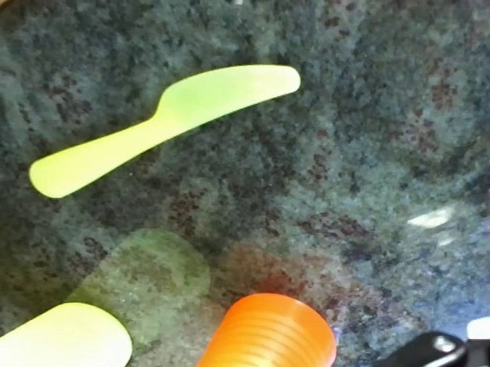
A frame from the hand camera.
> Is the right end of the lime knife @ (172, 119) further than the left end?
No
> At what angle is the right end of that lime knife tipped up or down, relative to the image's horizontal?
Up by 26 degrees
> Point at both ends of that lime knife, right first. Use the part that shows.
(291, 60) and (35, 187)
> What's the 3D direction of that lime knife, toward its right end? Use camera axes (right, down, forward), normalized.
x=0.76, y=-0.37, z=-0.54
